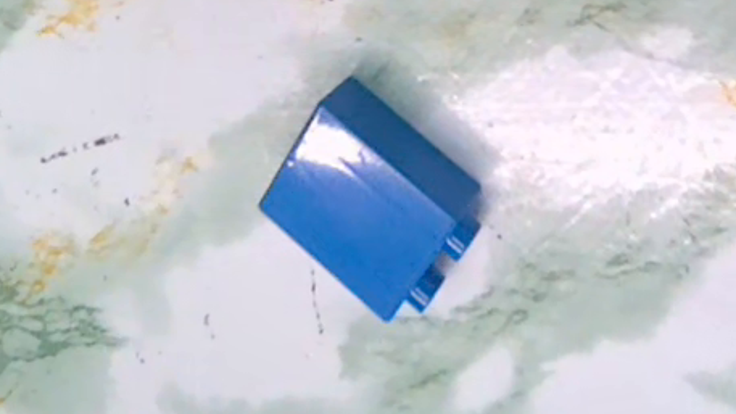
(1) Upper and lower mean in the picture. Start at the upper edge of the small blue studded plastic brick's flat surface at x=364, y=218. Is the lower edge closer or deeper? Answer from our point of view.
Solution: deeper
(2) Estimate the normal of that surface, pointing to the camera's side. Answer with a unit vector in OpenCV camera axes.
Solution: (-0.40, 0.42, -0.81)
